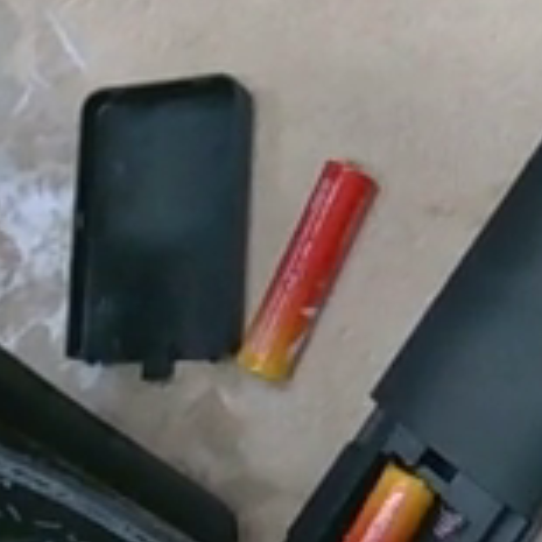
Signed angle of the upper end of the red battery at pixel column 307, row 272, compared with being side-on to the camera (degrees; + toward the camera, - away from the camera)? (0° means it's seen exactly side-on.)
1
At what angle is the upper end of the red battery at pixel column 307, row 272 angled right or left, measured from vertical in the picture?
right by 25 degrees
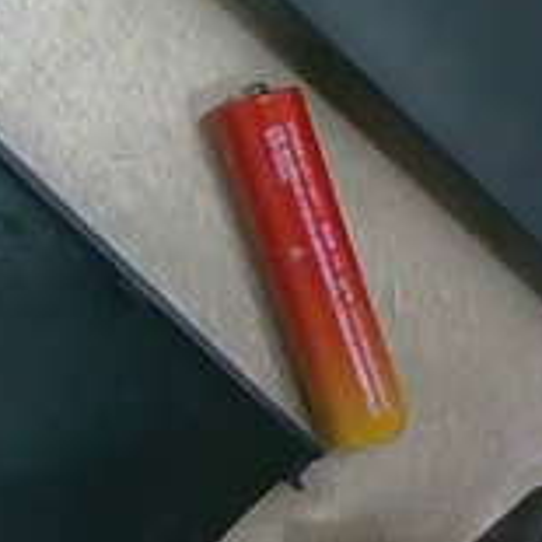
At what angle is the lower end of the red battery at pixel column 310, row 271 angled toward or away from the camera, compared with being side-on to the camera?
away by 6 degrees
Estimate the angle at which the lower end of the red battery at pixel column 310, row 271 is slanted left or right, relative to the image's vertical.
right by 19 degrees
